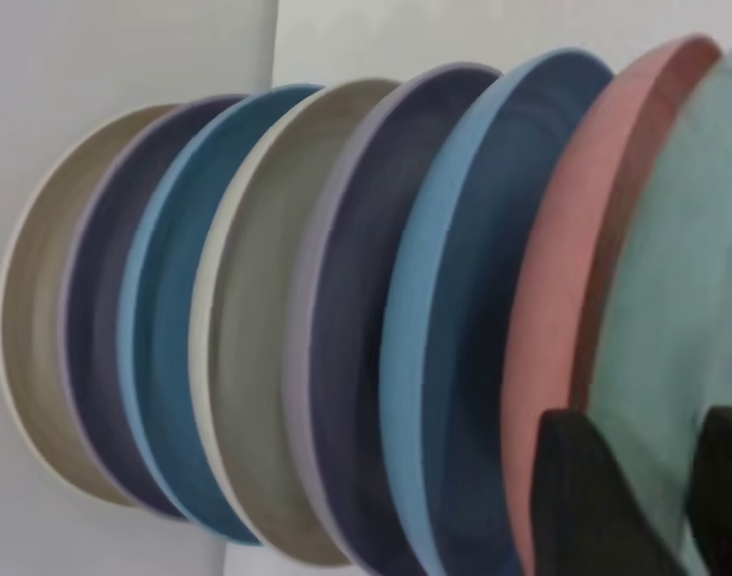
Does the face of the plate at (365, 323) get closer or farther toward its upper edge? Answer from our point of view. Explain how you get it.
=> Normal (right, down, forward): [0.77, 0.08, -0.64]
Result: closer
